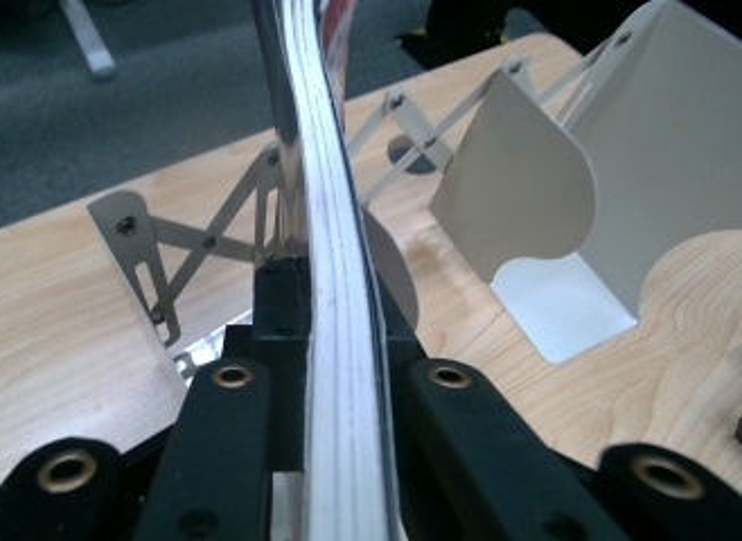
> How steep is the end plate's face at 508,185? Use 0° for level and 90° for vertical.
87 degrees
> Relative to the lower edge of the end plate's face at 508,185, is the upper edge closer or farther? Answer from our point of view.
Closer
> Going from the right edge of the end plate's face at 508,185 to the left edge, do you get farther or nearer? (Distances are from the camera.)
Farther
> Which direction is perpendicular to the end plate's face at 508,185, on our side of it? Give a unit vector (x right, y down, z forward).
[-0.83, 0.40, -0.38]
